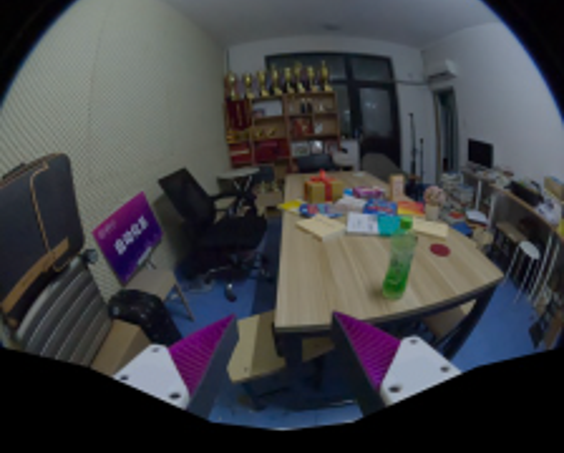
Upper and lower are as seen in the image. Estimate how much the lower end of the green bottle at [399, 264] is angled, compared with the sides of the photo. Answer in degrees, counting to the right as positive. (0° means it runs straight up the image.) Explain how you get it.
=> Ends: lower [390, 299]; upper [406, 229]
Result: -13
